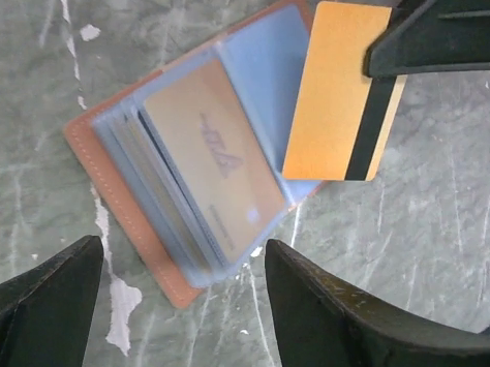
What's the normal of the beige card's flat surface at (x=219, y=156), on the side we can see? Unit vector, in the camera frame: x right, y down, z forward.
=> (0.70, -0.12, -0.71)
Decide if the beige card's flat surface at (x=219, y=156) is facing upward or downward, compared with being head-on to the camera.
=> up
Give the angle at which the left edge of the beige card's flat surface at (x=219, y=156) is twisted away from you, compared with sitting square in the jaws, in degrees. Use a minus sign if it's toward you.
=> -37
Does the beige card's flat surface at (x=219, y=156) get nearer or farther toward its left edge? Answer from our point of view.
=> nearer
